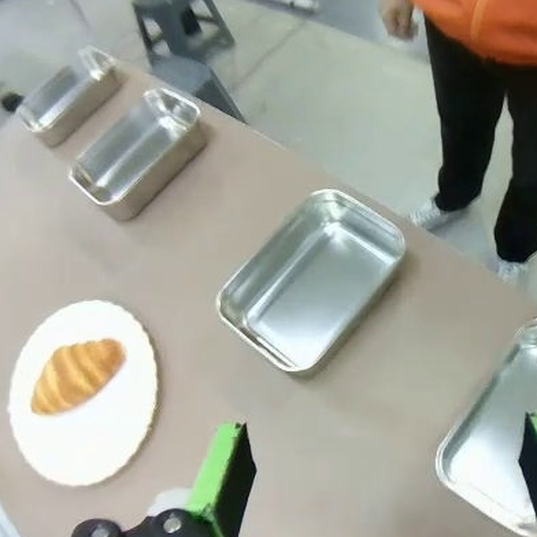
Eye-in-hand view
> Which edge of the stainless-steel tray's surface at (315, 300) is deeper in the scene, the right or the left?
the left edge
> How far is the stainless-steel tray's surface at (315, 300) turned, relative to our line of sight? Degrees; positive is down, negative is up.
-23
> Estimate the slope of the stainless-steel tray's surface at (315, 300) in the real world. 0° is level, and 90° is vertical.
1 deg
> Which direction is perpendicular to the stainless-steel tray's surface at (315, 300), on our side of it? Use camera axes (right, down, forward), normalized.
(-0.28, -0.44, -0.85)
